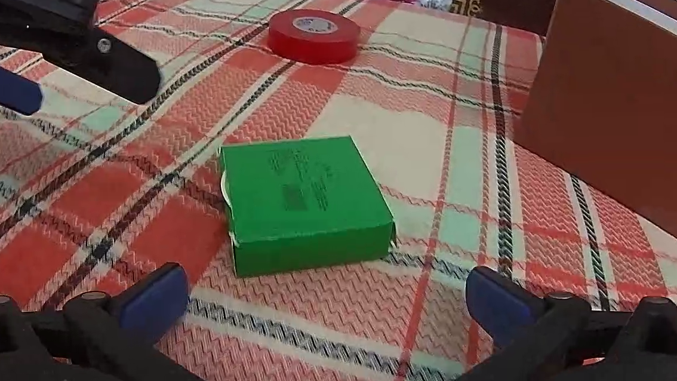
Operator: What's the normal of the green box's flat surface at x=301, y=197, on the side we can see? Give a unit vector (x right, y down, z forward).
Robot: (0.09, -0.77, -0.64)
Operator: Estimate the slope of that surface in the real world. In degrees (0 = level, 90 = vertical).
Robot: 2°.
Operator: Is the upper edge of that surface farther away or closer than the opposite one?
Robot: Farther away.
